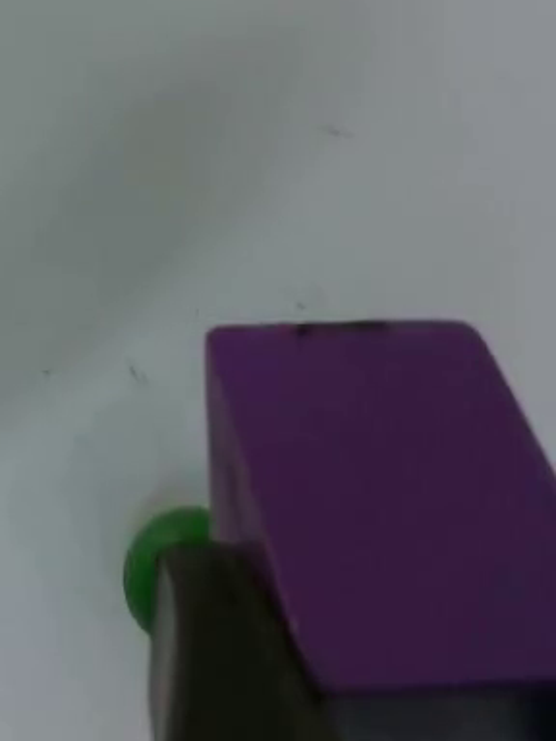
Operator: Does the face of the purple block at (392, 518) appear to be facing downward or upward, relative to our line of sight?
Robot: up
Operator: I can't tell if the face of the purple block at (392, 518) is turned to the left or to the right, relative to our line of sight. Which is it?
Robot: right
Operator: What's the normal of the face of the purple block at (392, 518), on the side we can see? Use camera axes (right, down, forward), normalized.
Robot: (0.16, -0.71, -0.68)
